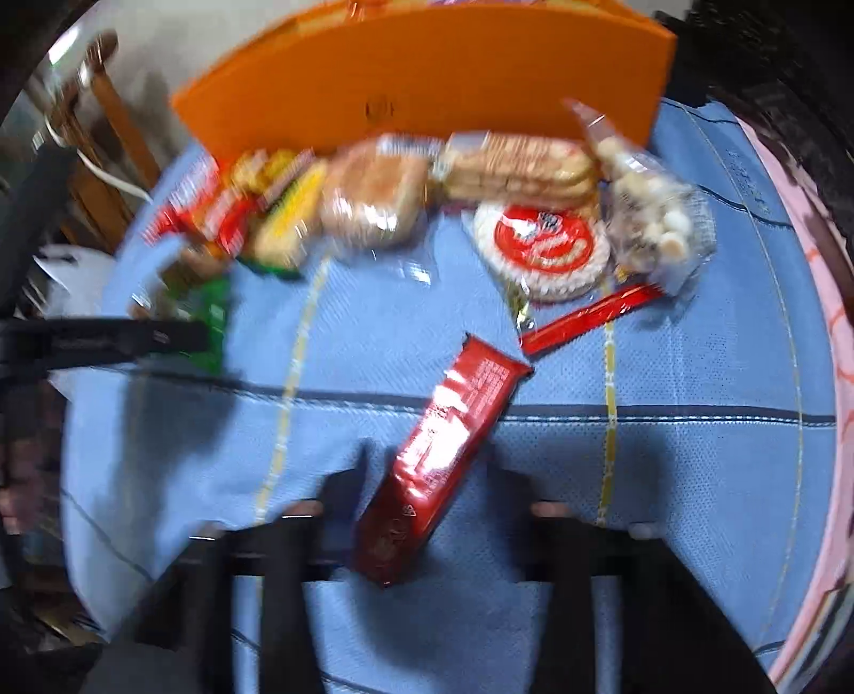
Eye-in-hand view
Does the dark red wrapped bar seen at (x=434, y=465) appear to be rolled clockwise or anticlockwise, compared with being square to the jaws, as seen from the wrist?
Clockwise.

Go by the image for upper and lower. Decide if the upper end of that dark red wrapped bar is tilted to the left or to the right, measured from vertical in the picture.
Right.

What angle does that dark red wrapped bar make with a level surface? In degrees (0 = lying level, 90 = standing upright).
2 deg.

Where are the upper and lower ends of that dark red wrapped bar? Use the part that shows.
(x=499, y=348) and (x=363, y=577)

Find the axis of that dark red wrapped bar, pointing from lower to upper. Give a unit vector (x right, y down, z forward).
x=0.50, y=-0.85, z=0.18

